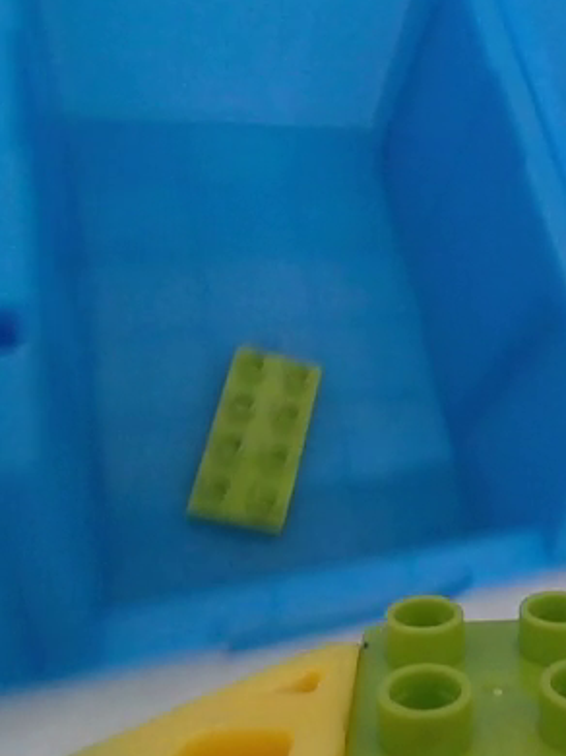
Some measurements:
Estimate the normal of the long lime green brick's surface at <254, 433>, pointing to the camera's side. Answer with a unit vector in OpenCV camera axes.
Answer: (0.13, -0.40, -0.91)
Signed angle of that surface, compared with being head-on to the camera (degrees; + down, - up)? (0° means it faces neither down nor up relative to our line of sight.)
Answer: -20
